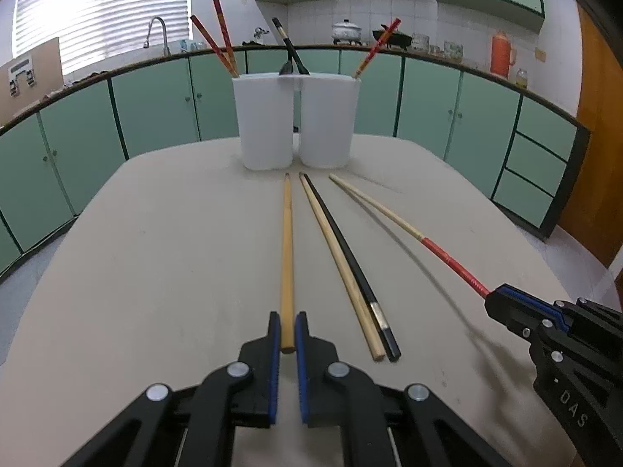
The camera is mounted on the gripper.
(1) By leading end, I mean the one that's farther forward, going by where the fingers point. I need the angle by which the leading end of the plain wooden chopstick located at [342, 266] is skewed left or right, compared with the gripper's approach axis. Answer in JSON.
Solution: {"direction": "left", "degrees": 10}
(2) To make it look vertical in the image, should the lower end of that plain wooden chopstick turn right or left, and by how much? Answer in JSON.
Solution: {"turn": "left", "degrees": 24}
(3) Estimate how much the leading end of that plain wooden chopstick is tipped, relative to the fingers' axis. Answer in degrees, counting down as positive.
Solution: -28
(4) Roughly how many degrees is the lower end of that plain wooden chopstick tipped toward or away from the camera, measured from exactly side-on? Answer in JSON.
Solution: {"direction": "toward", "degrees": 48}
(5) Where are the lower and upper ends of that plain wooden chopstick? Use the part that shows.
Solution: [380, 360] and [300, 174]
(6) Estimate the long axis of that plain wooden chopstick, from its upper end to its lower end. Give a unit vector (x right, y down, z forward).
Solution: [0.23, 0.61, -0.76]
